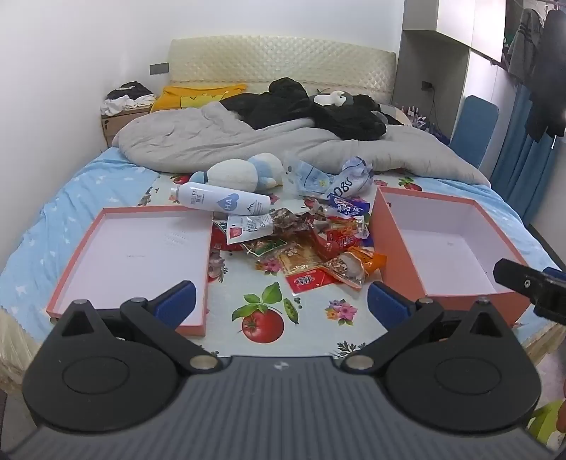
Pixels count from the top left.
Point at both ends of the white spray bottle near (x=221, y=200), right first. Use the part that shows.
(x=270, y=208) and (x=171, y=193)
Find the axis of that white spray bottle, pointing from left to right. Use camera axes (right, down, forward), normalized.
(0.94, 0.12, 0.32)
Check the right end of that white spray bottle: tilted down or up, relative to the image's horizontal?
Down.
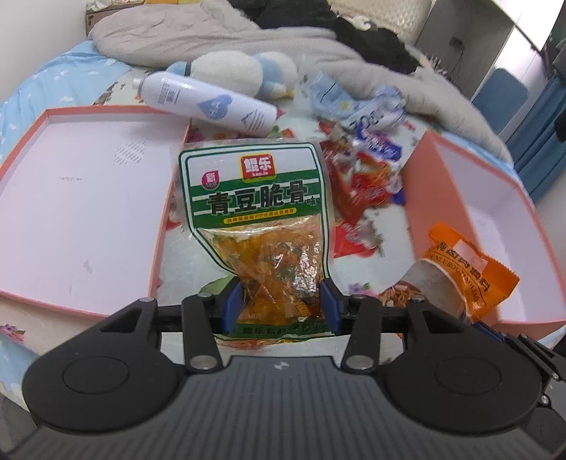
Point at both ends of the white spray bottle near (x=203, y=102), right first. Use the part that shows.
(x=273, y=126) and (x=133, y=82)
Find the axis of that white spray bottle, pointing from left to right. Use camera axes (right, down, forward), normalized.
(0.86, 0.19, 0.47)
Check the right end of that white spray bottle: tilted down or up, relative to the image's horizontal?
Down.
